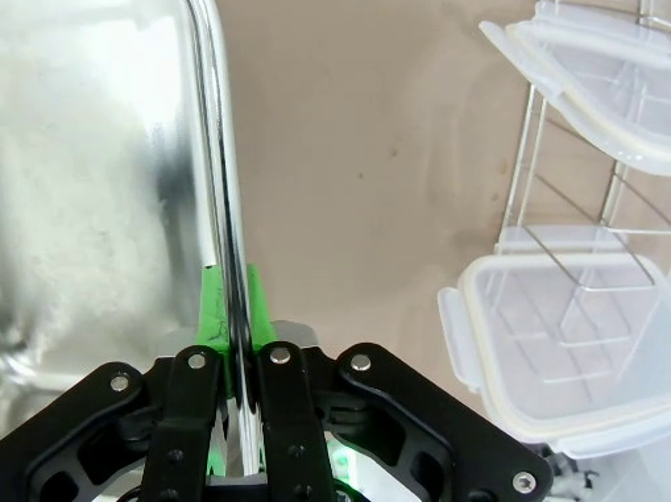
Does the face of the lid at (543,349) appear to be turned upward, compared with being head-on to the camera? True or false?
true

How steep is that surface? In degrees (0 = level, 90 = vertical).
77°

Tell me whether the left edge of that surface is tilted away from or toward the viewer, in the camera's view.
toward

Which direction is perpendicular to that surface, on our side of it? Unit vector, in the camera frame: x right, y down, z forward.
[0.17, -0.71, -0.68]

